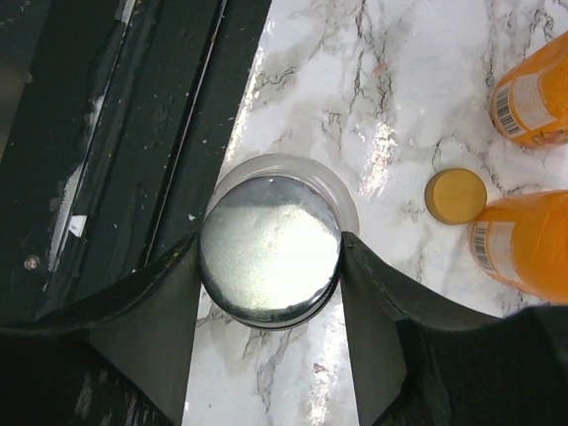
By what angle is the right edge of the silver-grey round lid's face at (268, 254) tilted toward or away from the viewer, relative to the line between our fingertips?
3 degrees toward the viewer
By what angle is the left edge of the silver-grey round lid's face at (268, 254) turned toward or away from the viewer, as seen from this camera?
6 degrees away from the viewer
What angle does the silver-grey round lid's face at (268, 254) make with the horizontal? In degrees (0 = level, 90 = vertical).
13 degrees
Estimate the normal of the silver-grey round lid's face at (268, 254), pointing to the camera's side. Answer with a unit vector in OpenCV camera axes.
(-0.06, -0.23, -0.97)
